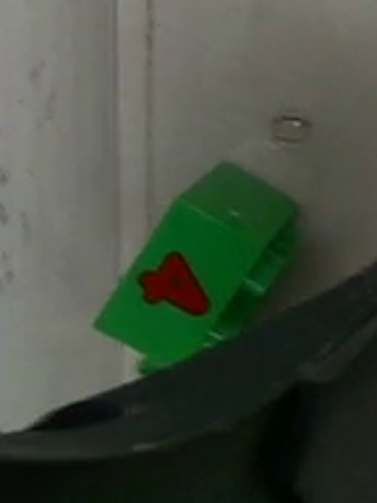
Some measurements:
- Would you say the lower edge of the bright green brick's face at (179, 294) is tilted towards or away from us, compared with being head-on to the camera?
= away
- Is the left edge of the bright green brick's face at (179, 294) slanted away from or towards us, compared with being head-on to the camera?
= away
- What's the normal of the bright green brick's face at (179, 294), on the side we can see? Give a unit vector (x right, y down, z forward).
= (-0.26, 0.30, -0.92)
